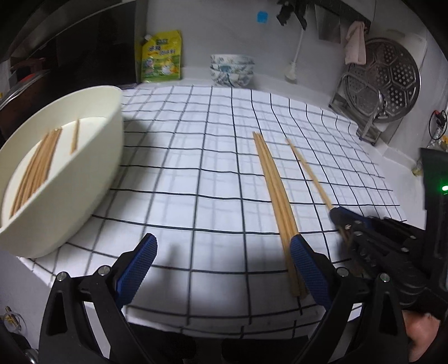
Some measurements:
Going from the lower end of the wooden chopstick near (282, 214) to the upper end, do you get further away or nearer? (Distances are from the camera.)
further away
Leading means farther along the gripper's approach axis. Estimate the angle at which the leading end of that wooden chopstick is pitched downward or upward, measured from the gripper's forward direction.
upward by 36 degrees
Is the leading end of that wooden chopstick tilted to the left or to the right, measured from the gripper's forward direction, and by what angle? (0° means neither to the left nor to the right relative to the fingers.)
to the left by 2 degrees
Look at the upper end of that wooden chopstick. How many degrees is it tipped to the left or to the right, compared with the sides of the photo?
to the left by 13 degrees
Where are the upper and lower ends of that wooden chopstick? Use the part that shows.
(258, 131) and (297, 299)
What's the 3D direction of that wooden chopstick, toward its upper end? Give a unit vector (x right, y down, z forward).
[-0.03, -0.76, 0.65]
